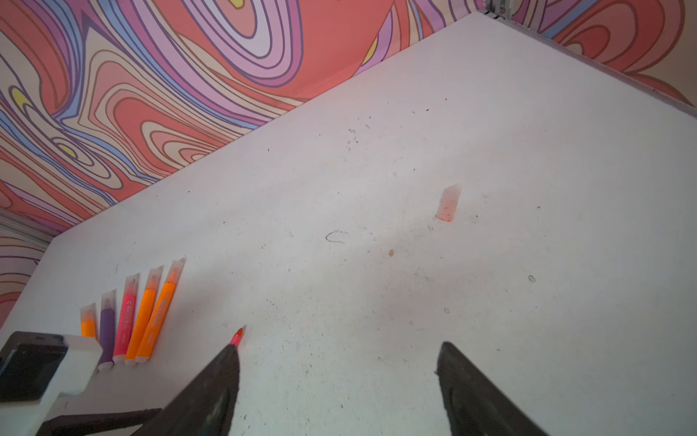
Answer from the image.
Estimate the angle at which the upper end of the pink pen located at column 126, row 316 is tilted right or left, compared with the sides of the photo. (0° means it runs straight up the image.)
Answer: 10 degrees right
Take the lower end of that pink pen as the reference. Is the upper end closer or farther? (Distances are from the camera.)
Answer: farther
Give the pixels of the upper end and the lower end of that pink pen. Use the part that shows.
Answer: column 133, row 274 and column 118, row 363
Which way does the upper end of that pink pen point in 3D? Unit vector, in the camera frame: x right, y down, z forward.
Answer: [-0.43, -0.65, 0.63]
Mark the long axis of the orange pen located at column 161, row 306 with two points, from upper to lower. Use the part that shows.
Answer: column 180, row 257 and column 140, row 363
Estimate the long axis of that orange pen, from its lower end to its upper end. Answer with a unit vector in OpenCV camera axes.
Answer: [-0.05, -0.80, 0.60]
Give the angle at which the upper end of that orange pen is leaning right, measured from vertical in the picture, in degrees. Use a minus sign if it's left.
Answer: 21
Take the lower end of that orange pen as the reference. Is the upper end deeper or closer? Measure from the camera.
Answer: deeper
